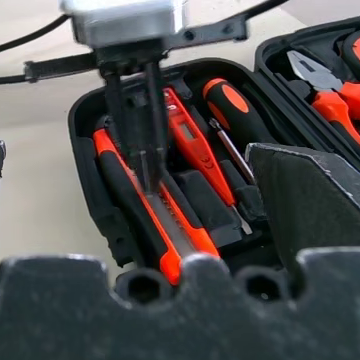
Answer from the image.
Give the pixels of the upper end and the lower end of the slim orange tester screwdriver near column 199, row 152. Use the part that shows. column 162, row 90 and column 238, row 217
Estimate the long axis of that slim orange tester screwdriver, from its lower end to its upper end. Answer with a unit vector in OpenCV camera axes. [-0.39, -0.77, 0.50]
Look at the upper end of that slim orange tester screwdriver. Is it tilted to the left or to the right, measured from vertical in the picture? Left
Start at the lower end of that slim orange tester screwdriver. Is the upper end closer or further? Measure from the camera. Further
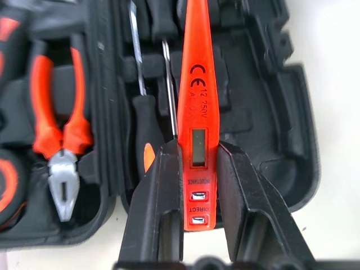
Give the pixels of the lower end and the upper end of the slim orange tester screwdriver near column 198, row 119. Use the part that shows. column 199, row 230 and column 196, row 0
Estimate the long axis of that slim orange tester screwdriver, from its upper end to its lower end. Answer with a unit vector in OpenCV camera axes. [0.03, 0.97, 0.24]
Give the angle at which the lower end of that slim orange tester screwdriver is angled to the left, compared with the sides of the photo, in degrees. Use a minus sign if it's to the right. -1
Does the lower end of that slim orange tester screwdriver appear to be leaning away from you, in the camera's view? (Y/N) Y
